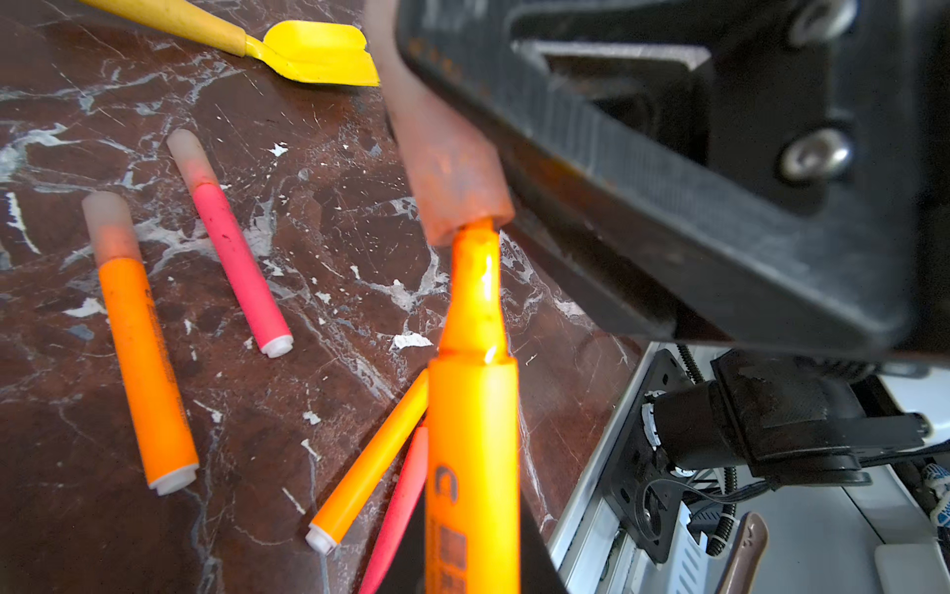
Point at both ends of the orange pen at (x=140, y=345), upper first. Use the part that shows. (x=101, y=191) and (x=177, y=490)
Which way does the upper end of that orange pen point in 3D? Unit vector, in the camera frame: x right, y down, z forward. x=-0.46, y=-0.86, z=0.21
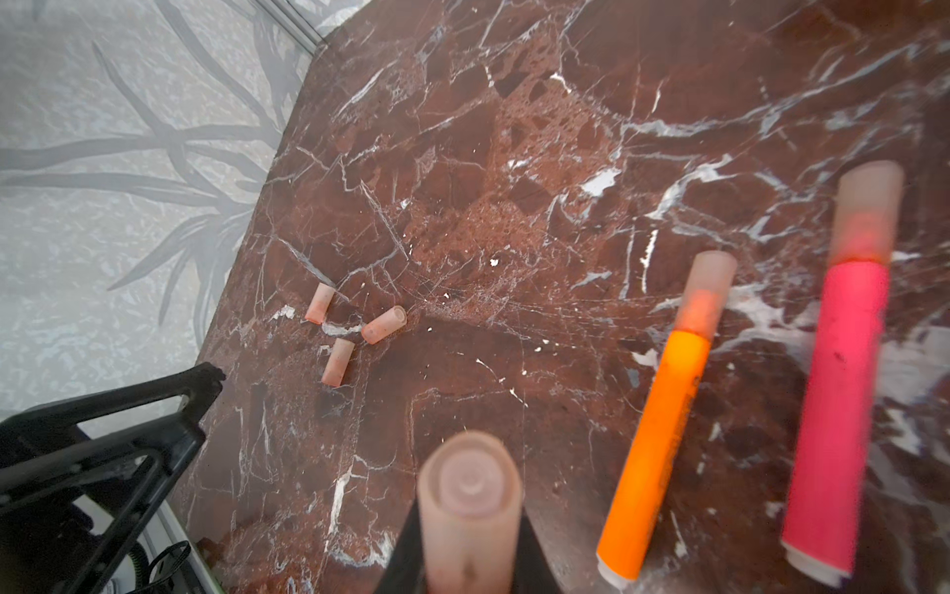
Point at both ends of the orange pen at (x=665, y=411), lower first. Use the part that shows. (x=608, y=581) and (x=719, y=251)
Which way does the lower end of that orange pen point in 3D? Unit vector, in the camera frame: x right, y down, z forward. x=-0.39, y=0.92, z=-0.11
